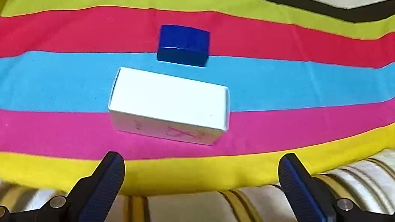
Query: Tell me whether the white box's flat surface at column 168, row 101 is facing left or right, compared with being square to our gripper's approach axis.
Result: right
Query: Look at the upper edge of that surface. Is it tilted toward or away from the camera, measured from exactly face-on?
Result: away
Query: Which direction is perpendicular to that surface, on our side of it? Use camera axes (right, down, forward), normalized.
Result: [0.21, -0.38, -0.90]
